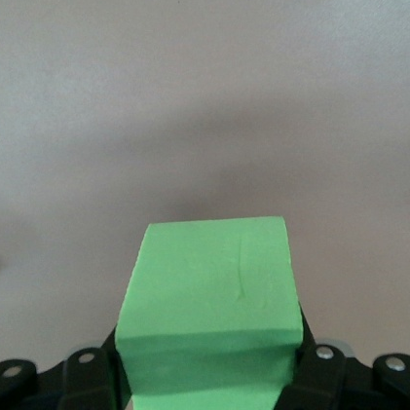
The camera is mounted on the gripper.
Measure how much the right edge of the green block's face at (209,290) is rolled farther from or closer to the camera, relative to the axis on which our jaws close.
2° closer
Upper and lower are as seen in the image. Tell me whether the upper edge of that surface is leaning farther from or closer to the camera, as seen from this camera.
farther
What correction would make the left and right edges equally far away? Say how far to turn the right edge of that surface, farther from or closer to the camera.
turn it 8° farther from the camera
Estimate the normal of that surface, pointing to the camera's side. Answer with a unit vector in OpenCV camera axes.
(-0.09, -0.87, -0.48)
